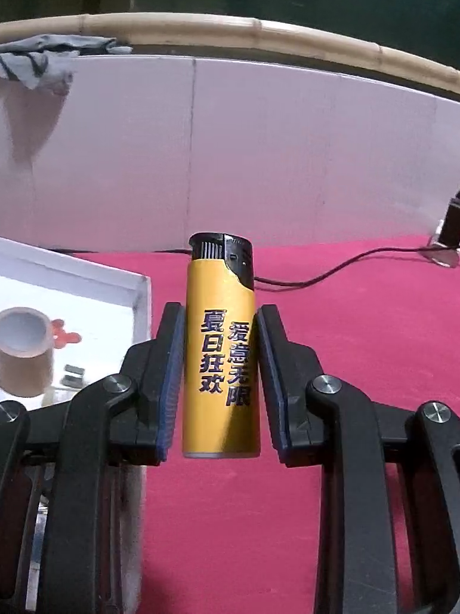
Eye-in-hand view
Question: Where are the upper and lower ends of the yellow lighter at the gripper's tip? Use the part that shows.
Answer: column 218, row 233 and column 218, row 457

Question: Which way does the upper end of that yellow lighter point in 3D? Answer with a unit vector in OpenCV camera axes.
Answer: (-0.02, -0.93, 0.38)

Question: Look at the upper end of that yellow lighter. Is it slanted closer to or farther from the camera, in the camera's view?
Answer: farther

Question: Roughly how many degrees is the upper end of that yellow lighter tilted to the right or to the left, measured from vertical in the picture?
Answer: 0°

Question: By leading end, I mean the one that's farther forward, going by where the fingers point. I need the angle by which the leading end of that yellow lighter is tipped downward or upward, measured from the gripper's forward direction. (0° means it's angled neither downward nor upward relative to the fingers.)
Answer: up by 40°

